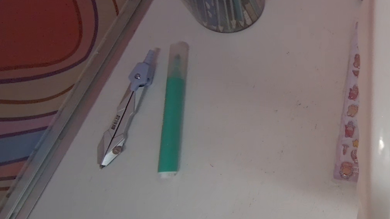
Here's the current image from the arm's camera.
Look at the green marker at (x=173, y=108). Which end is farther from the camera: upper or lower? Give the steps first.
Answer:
Ends: lower (x=167, y=177); upper (x=179, y=40)
Axis, upper to lower (right, down, forward): [-0.05, 0.96, -0.27]
Result: upper
